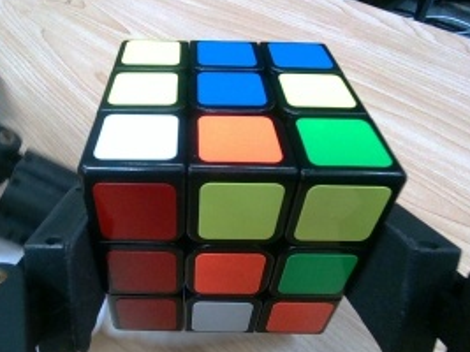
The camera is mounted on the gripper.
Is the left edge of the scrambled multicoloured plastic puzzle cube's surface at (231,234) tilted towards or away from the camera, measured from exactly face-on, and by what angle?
Towards the camera by 8°.
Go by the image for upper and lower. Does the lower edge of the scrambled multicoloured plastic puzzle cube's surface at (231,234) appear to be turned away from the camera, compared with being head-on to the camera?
Yes.
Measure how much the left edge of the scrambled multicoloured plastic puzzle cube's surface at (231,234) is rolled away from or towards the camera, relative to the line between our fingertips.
0°.
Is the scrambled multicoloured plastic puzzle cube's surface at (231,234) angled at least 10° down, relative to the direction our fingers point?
Yes.
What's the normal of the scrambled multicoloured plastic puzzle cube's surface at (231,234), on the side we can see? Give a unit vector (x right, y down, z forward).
[0.11, 0.62, -0.78]
